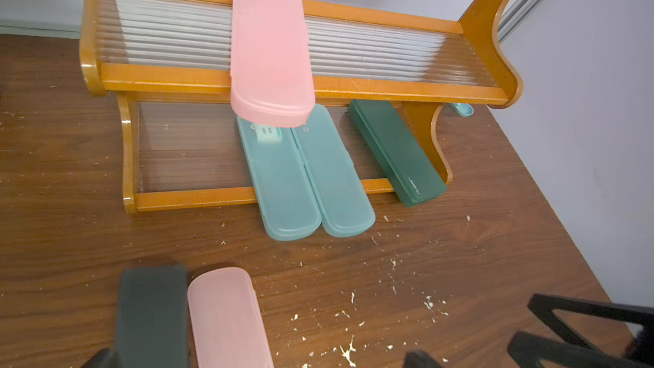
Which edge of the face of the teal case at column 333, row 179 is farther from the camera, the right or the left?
right
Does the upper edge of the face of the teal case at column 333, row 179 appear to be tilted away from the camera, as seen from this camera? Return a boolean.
true
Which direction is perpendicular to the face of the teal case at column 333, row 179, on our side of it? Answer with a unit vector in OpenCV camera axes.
(0.39, -0.51, -0.77)
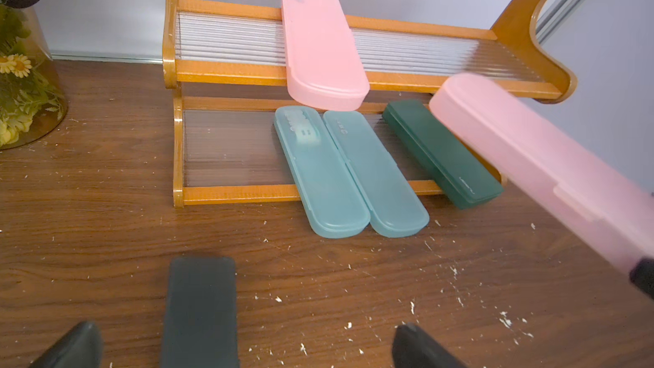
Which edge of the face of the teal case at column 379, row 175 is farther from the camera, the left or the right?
right
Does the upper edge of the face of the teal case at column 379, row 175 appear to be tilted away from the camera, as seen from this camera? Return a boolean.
true
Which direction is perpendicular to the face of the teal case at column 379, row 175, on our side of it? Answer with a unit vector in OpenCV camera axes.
(0.34, -0.60, -0.73)
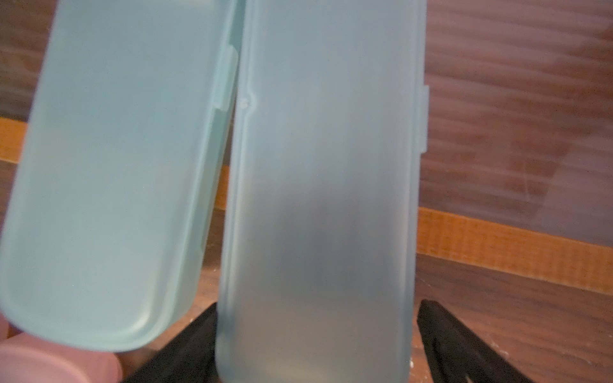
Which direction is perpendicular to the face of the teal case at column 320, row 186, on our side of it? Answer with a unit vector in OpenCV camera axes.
(-0.06, -0.12, -0.99)
